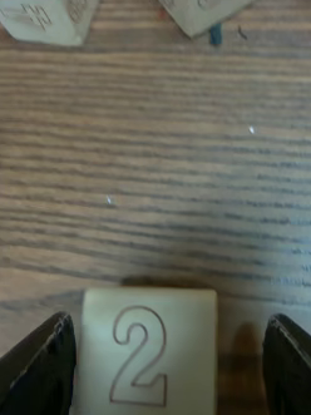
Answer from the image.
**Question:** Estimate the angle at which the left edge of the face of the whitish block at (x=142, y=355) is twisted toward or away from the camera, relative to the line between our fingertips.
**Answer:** 4 degrees away

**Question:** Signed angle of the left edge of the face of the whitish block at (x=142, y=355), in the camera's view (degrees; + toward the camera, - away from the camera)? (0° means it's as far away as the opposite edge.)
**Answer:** -7

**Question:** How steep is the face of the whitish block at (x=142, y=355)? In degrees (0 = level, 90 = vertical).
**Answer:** 4 degrees

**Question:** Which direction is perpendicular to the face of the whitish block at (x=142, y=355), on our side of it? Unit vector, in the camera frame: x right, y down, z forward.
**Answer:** [-0.09, -0.27, -0.96]

